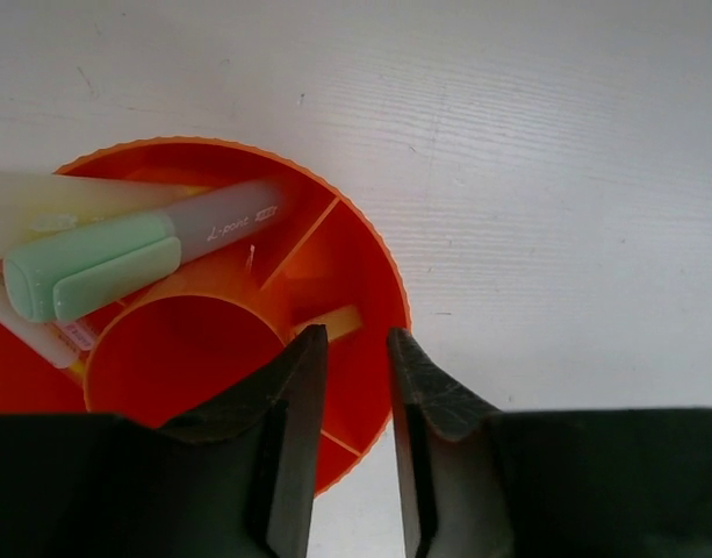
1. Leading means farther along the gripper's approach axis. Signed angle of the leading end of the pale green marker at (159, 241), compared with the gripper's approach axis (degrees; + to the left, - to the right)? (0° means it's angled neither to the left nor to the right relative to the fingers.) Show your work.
Ends: right (281, 191); left (9, 301)
Axis, left to right (right, down, forward): (0.56, -0.41, 0.72)
Fingers: (0.02, -0.77, 0.64)
Result: -34
